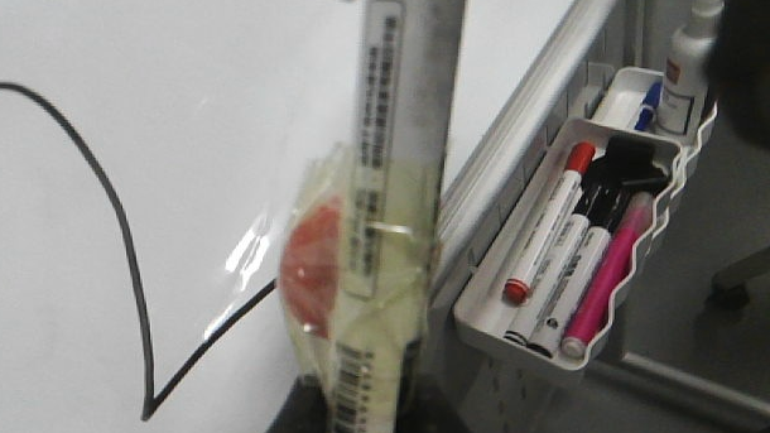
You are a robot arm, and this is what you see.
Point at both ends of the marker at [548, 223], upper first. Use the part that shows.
[588, 142] and [510, 301]
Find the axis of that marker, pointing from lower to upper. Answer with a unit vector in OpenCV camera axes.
x=0.47, y=-0.70, z=0.53
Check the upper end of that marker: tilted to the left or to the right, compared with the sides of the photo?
To the right
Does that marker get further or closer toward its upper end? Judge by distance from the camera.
Further
